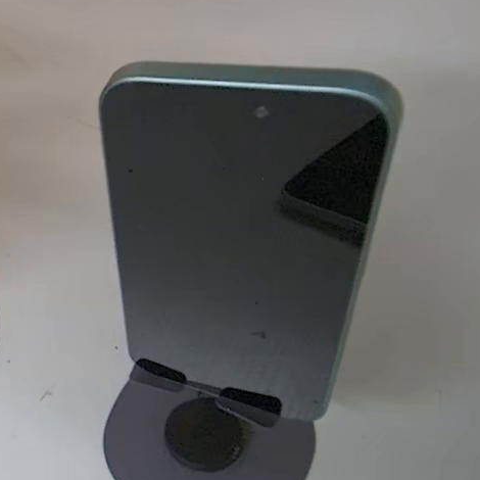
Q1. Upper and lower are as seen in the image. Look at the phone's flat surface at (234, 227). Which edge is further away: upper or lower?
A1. The lower edge.

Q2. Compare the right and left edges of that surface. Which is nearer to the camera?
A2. The right edge.

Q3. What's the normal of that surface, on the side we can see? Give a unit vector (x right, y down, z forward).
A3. (-0.28, 0.72, -0.63)

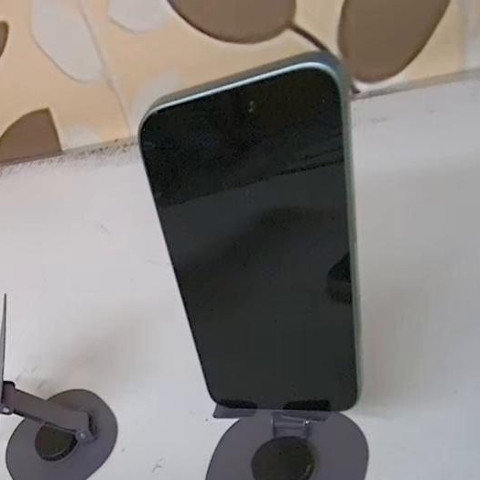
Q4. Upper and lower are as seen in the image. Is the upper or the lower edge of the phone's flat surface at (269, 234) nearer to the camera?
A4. The upper edge.

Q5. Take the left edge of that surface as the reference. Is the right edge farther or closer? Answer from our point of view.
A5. Closer.

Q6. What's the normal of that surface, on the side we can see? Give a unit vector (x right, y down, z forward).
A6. (-0.22, 0.57, -0.79)

